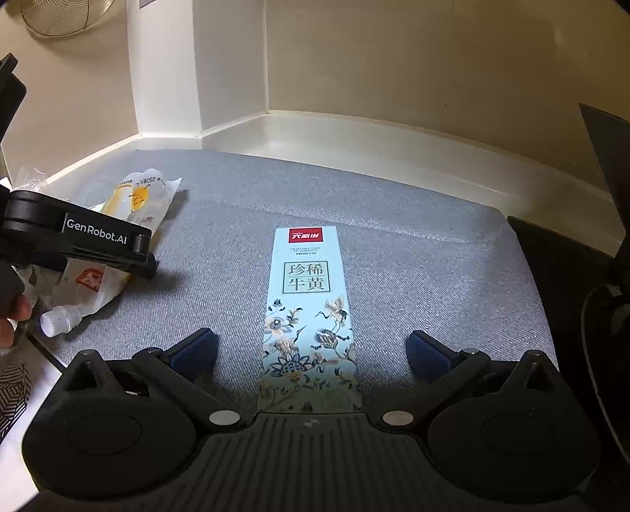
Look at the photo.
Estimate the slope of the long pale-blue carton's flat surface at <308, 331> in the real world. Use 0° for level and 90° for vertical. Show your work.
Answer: Normal (right, down, forward): (0.01, -0.76, -0.65)
Up: (-0.01, -0.78, -0.63)
Result: 2 degrees.
